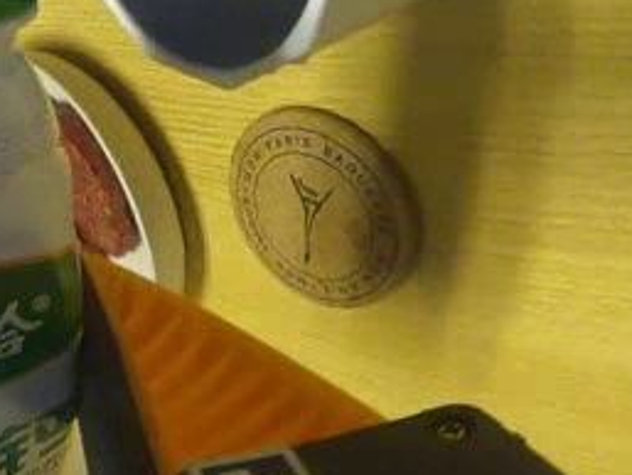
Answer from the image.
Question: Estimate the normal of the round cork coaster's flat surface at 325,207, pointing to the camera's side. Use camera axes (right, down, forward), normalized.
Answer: x=-0.68, y=0.42, z=-0.61

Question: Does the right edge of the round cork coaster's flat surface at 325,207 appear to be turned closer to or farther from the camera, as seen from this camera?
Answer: Closer.

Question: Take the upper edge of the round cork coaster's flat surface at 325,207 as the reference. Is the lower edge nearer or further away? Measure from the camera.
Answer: Further away.

